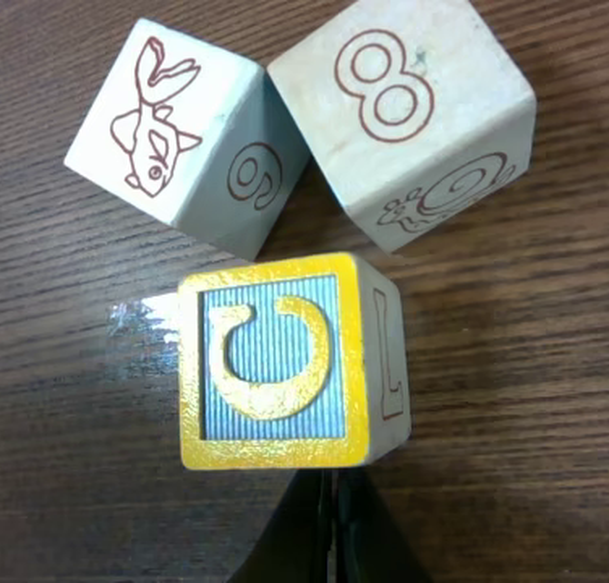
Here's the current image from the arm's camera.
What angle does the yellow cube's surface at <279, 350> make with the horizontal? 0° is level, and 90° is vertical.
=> 2 degrees.
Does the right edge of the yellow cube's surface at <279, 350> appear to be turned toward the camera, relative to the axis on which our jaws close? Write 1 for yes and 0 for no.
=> 1
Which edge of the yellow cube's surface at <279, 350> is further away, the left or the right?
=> Left.
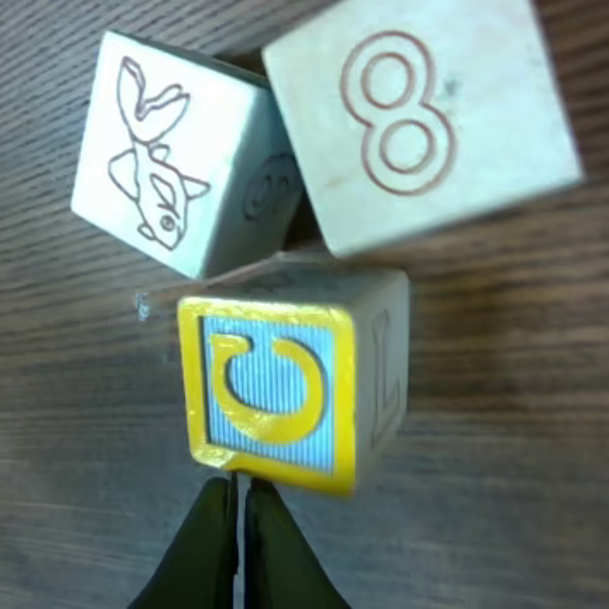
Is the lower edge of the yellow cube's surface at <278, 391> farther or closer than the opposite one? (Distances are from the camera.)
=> Farther.
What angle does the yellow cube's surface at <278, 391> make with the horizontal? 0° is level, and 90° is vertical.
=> 1 degree.
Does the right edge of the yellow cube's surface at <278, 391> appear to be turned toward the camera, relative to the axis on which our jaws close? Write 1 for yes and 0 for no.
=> 1
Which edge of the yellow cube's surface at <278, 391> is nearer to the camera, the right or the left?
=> Right.
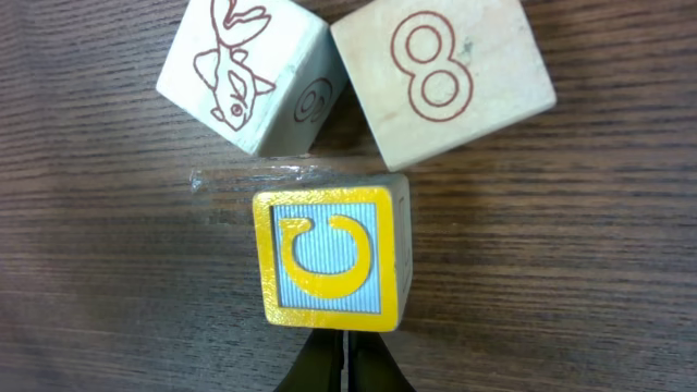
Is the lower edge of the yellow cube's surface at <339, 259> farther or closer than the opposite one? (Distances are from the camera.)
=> Farther.
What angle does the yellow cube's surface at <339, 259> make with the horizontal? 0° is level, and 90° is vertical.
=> 0 degrees.
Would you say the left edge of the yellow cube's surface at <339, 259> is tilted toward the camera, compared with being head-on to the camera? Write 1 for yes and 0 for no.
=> 0
